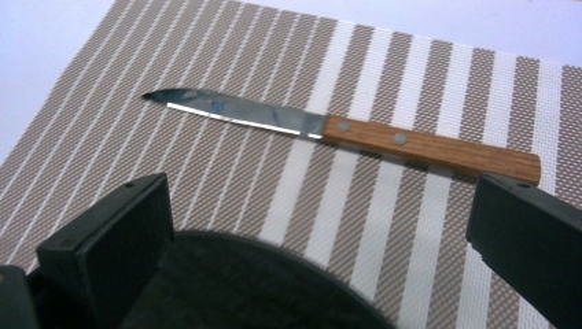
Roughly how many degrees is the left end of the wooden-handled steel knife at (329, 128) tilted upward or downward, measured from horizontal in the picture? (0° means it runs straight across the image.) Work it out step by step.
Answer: Ends: left (144, 90); right (541, 172)
Result: 12° upward
